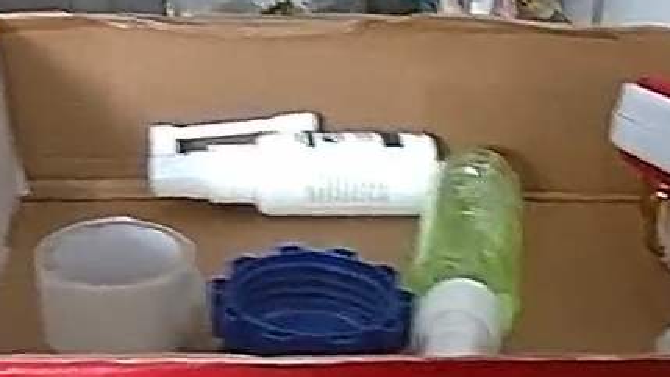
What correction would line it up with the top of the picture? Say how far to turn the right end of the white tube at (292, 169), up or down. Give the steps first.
Ends: right (438, 180); left (145, 160)
Result: Turn it up by 4°
